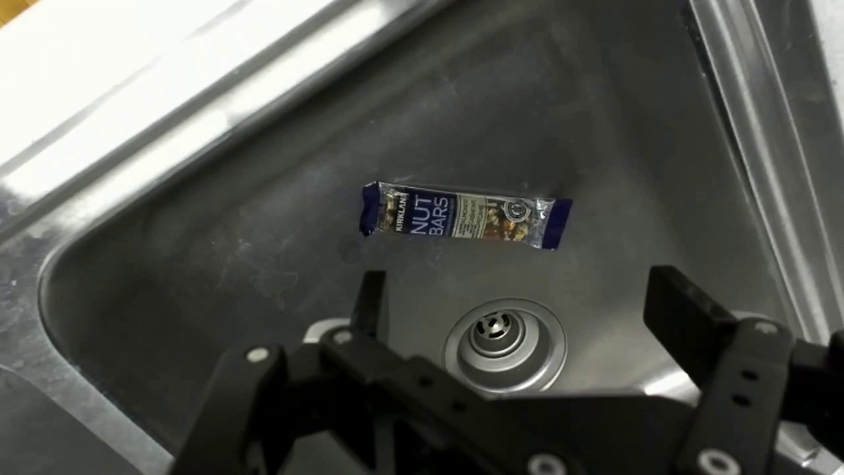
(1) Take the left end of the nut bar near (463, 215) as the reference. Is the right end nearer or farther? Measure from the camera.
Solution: Farther.
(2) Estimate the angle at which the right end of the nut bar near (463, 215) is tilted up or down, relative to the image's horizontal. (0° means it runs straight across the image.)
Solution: 6 degrees down.
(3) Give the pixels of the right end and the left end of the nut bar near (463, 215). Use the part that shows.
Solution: (569, 226) and (361, 205)
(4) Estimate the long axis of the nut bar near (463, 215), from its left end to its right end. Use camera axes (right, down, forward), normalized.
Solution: x=0.98, y=0.09, z=0.18
